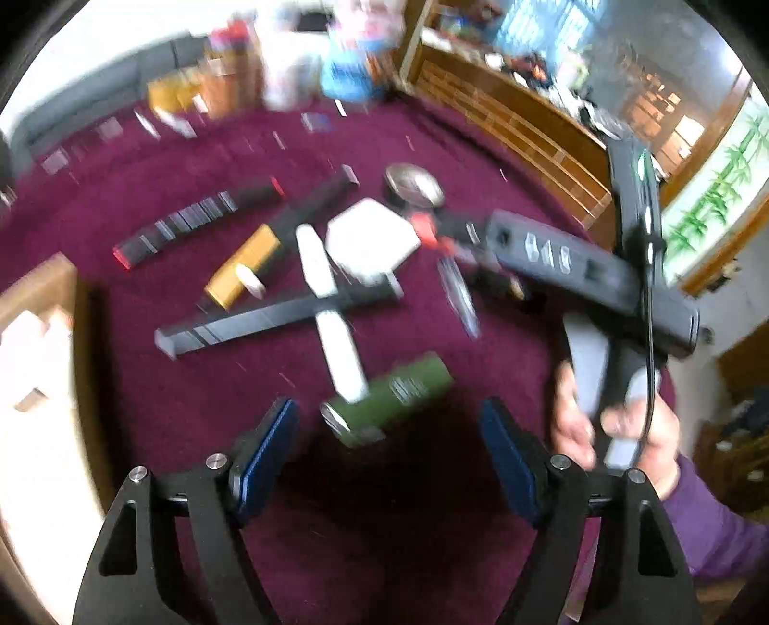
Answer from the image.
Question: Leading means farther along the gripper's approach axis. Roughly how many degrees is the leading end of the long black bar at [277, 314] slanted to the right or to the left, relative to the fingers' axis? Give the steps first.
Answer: Ends: right [401, 286]; left [156, 346]
Axis, left to right (right, down, forward): (0.90, -0.22, 0.37)
Fingers: (-0.01, -0.22, 0.97)
Result: Right by 66 degrees

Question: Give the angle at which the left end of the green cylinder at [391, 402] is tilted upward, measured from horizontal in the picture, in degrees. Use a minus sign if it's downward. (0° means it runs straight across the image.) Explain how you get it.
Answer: Ends: left [336, 438]; right [444, 364]
Result: -35

